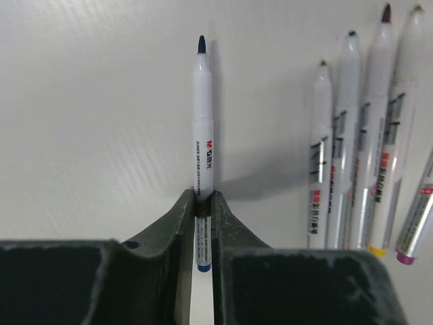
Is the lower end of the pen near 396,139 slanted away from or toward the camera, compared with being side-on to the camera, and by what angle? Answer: Away from the camera by 21°.
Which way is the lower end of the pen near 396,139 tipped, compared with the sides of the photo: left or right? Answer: Left.
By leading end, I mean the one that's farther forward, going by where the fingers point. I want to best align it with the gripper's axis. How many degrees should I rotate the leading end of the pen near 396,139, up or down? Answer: Turn it down by 63°.
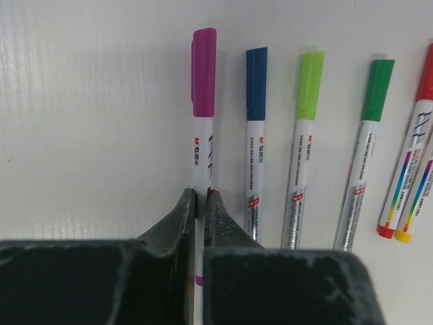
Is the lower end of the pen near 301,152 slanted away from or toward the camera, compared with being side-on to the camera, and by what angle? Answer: Away from the camera by 4°.
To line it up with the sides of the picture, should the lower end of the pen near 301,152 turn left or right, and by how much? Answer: Turn it right by 7°.
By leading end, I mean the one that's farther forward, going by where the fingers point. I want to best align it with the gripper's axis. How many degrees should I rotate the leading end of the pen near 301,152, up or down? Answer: Turn it down by 47°.
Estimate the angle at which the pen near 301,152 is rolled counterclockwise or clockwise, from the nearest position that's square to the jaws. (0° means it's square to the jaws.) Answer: Clockwise by 7°.
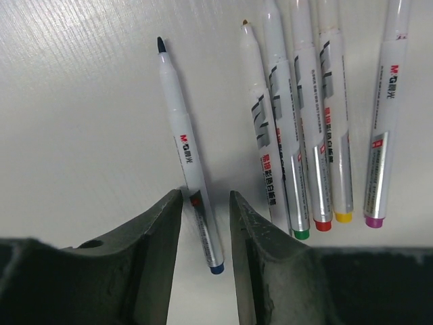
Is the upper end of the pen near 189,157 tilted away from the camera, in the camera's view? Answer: No.
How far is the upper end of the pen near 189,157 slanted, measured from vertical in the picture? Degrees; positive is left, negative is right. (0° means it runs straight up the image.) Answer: 14
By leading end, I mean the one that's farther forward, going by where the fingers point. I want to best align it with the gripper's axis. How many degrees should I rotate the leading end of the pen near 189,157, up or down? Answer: Turn it down by 59°.
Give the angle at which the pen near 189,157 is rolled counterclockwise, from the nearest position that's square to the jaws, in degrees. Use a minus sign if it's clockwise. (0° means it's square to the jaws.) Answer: 13
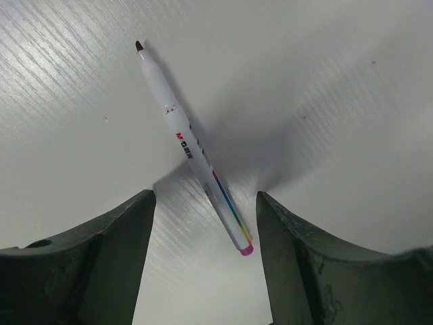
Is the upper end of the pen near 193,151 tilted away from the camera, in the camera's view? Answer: No.
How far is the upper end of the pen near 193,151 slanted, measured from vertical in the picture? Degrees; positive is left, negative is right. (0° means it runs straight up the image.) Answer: 28
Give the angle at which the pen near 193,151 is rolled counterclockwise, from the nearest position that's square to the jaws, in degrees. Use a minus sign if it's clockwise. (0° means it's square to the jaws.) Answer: 26
